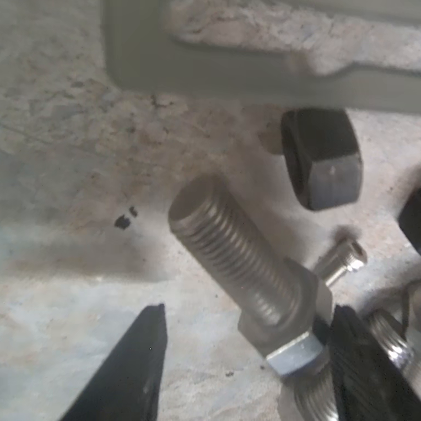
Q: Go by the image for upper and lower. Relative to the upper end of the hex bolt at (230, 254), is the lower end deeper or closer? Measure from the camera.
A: deeper
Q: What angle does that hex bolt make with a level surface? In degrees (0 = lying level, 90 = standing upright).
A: 12°
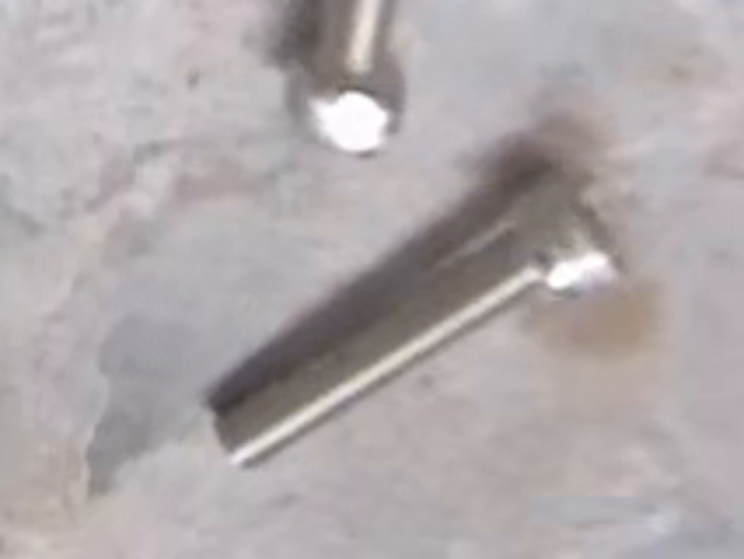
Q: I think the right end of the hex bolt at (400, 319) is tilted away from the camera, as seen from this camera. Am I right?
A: no
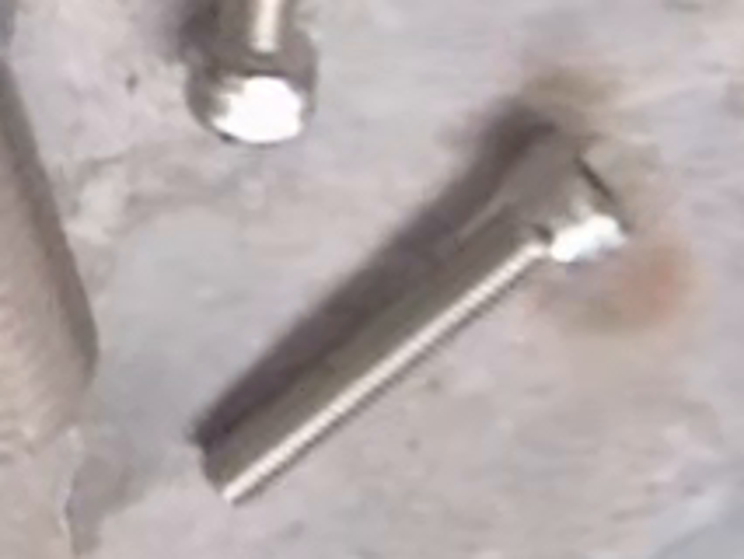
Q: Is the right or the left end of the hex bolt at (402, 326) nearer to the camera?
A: right
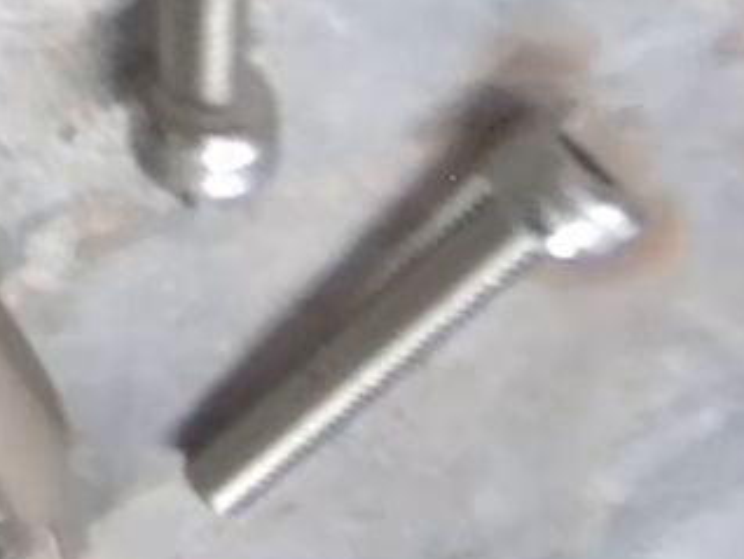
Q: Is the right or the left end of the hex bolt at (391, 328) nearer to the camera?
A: right
